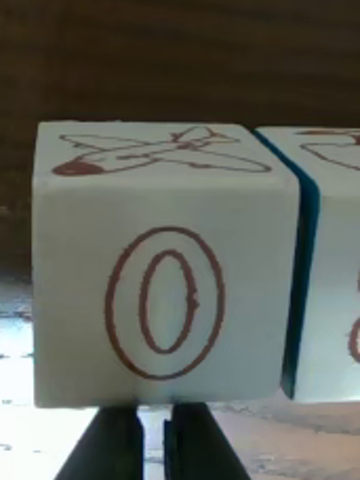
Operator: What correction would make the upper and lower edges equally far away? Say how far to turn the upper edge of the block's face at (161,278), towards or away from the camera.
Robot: turn it away from the camera by 25°
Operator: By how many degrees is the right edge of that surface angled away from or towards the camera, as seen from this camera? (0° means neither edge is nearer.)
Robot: away by 6°
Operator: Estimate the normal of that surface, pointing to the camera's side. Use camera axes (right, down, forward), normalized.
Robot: [0.13, 0.37, -0.92]
